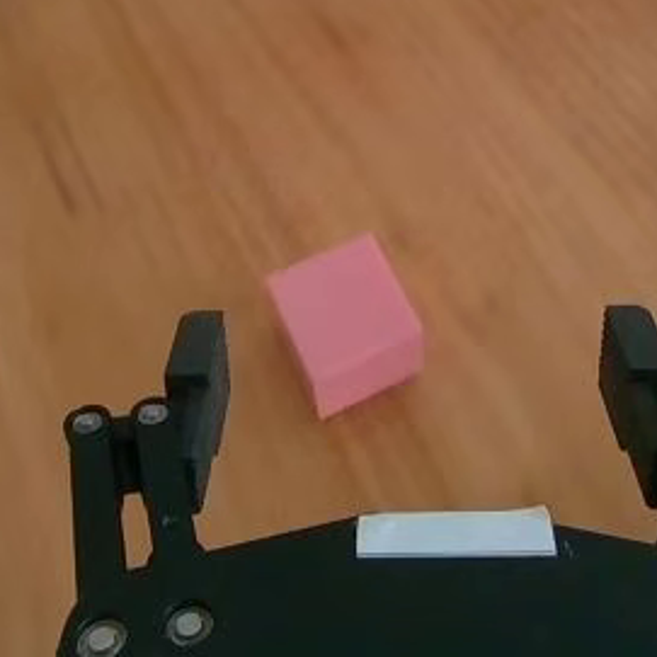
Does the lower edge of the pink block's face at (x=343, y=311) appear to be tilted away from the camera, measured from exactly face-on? No.
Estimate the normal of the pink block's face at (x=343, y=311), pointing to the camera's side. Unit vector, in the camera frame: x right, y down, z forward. x=-0.07, y=-0.36, z=-0.93
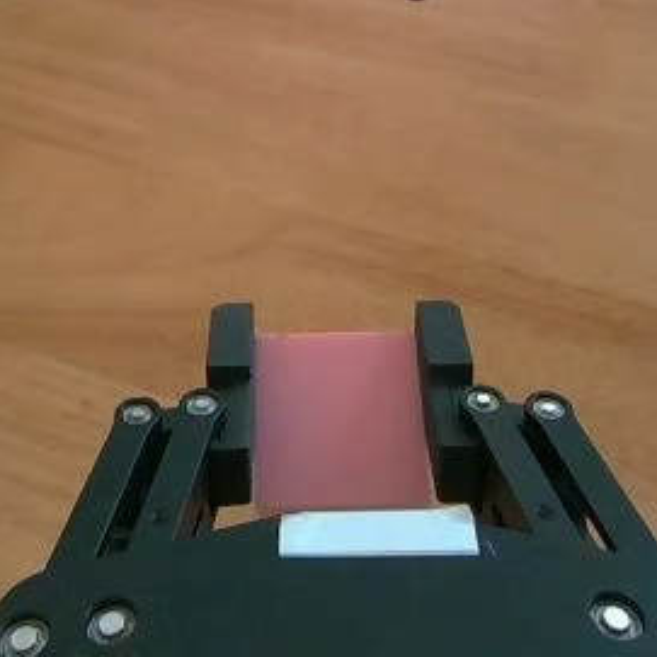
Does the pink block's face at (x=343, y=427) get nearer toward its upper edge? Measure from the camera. No.
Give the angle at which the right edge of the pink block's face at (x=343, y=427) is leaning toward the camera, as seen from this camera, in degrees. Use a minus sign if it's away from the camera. 2
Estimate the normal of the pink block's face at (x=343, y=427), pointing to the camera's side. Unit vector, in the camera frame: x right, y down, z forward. x=-0.05, y=-0.54, z=-0.84
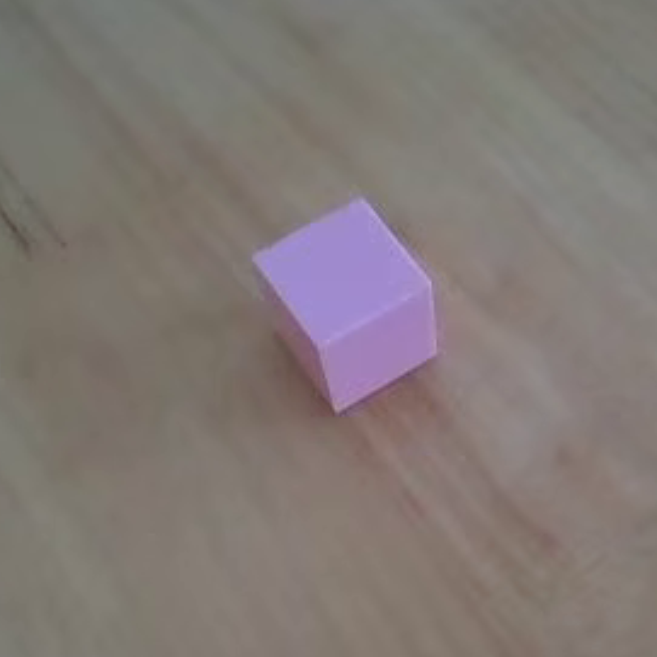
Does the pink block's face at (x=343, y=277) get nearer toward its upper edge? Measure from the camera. No.
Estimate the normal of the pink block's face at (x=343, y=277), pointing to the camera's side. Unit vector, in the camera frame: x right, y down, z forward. x=-0.14, y=-0.53, z=-0.84
